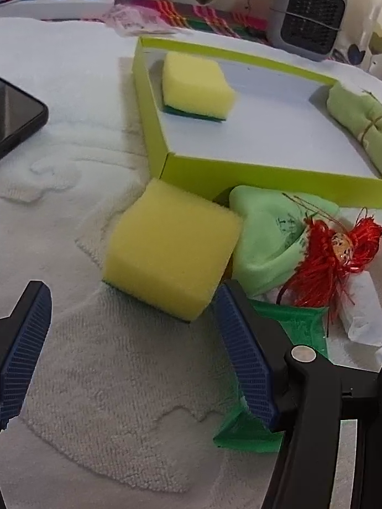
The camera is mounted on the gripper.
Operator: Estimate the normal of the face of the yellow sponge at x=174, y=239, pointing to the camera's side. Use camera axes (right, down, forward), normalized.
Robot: x=0.34, y=-0.64, z=-0.69
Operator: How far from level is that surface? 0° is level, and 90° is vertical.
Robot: 11°
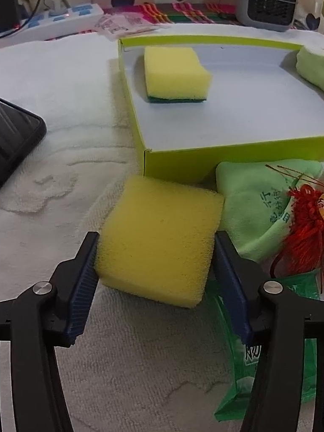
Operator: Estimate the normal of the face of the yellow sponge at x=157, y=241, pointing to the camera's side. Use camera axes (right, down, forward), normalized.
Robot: x=0.05, y=-0.54, z=-0.84
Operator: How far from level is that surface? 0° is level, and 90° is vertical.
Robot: 6°
